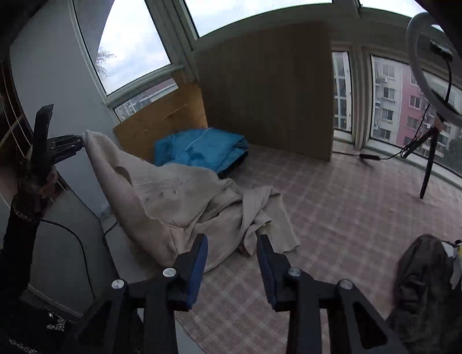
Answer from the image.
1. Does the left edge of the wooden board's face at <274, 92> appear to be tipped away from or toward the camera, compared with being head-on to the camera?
away
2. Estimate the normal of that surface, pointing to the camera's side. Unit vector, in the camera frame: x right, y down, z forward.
[-0.69, 0.44, -0.57]
